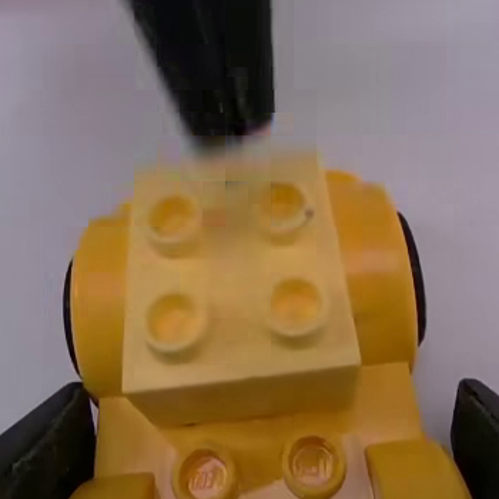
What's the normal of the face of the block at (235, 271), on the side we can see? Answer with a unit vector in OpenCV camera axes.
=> x=-0.10, y=-0.34, z=-0.93
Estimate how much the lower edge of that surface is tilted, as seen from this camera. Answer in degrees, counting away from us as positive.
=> -18
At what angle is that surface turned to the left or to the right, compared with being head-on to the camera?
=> To the left by 7°
